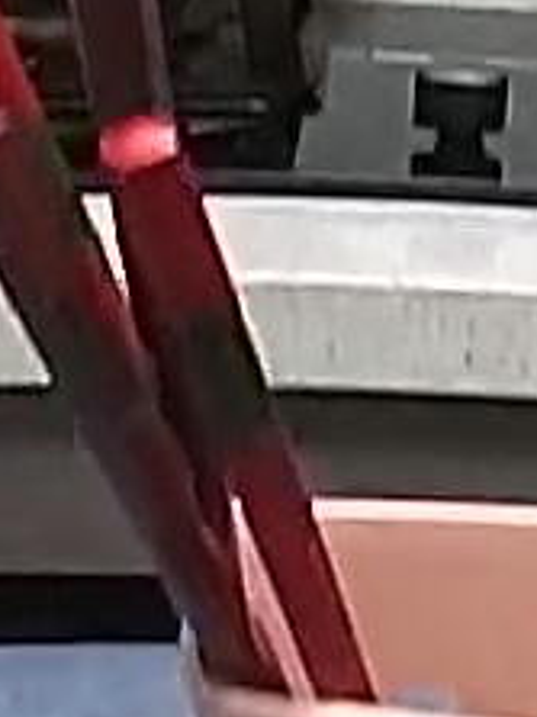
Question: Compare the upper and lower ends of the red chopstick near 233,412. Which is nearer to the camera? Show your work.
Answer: Ends: upper 114,122; lower 349,706
Axis, lower to upper (right, down, forward): (-0.26, -0.72, -0.64)
Result: Upper

